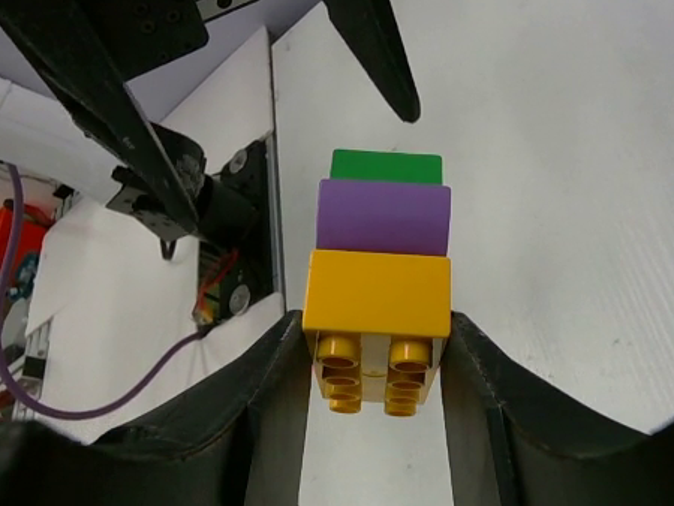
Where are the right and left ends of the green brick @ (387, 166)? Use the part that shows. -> (443, 170) and (330, 163)
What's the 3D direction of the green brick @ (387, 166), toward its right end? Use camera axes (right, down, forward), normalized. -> (0.99, 0.07, -0.09)
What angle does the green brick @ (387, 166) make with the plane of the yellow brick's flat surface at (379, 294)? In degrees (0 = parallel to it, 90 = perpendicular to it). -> 0 deg
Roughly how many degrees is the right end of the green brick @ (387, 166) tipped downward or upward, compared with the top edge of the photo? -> downward by 4 deg
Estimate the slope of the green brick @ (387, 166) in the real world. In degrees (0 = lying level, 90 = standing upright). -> 41 deg
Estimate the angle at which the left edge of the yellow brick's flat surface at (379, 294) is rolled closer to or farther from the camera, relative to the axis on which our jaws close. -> closer to the camera by 1 deg
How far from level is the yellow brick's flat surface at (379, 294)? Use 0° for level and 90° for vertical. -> 40 deg
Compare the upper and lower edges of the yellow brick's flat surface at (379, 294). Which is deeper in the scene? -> the upper edge
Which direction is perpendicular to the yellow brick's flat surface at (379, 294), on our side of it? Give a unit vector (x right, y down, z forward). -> (-0.06, -0.40, -0.91)
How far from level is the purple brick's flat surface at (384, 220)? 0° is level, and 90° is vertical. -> 47 deg
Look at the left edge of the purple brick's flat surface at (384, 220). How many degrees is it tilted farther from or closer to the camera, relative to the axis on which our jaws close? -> closer to the camera by 1 deg
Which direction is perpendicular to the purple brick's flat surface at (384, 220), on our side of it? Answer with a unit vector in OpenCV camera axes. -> (-0.06, 0.02, -1.00)
